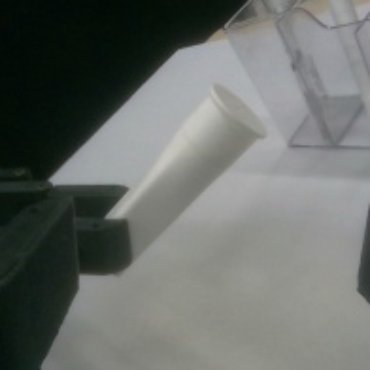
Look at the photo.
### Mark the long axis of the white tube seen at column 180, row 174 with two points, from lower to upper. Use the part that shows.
column 117, row 244 and column 244, row 104

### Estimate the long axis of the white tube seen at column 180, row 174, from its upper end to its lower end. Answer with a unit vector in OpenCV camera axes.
x=-0.62, y=0.67, z=0.40

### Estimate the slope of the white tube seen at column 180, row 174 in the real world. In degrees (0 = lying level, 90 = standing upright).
20 deg

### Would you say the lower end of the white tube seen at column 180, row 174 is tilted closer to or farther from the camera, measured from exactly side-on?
farther from the camera

